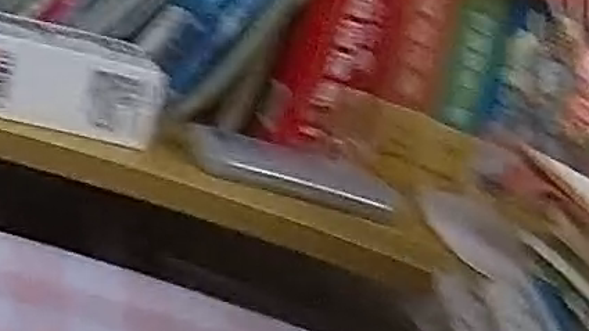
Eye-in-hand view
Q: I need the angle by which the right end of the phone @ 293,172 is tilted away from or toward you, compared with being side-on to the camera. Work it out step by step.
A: Ends: right 400,203; left 185,145
Axis, left to right (right, down, forward): [0.84, 0.18, 0.52]
Result: away by 32°
